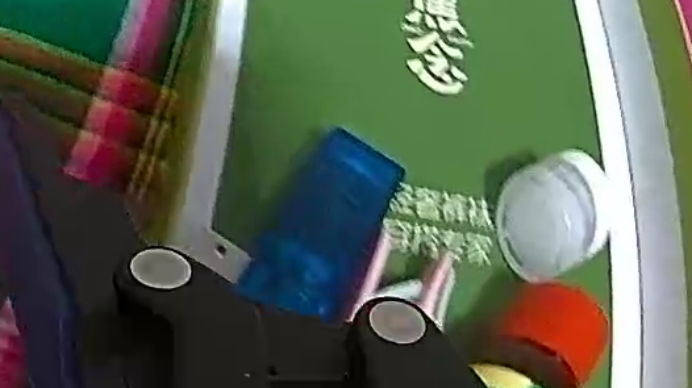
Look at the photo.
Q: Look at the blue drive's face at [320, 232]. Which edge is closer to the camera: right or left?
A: left
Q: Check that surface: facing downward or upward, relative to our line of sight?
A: up
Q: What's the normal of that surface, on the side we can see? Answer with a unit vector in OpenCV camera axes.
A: x=0.34, y=-0.44, z=-0.83
